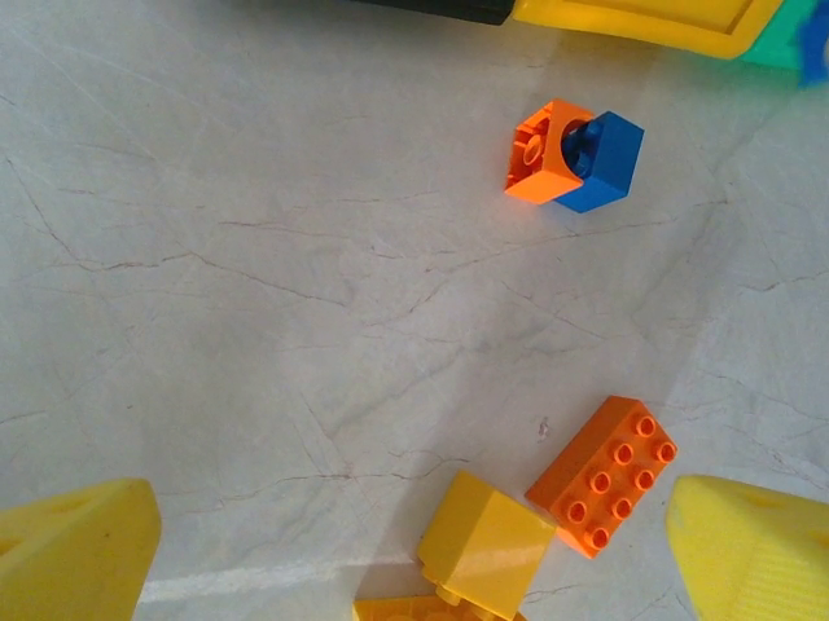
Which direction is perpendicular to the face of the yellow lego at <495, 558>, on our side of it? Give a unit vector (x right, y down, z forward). [0.30, -0.06, -0.95]
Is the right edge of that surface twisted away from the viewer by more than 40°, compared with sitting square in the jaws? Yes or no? No
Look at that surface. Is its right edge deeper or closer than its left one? Deeper
